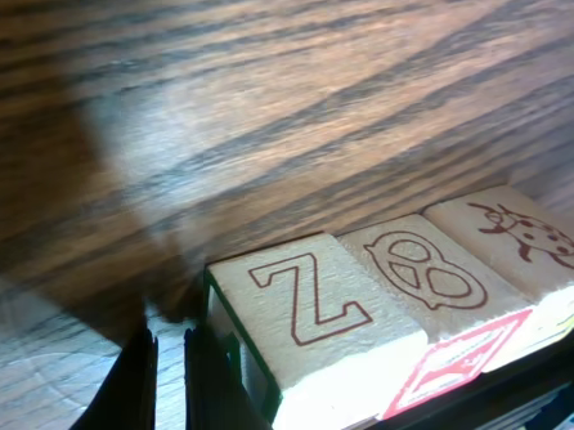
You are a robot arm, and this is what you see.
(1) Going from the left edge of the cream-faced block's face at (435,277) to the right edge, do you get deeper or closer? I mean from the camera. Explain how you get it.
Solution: Normal (right, down, forward): (0.17, -0.75, -0.63)
Result: Deeper.
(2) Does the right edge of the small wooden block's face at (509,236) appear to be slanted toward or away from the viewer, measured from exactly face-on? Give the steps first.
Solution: Normal (right, down, forward): (0.15, -0.75, -0.64)
Result: Away from the viewer.
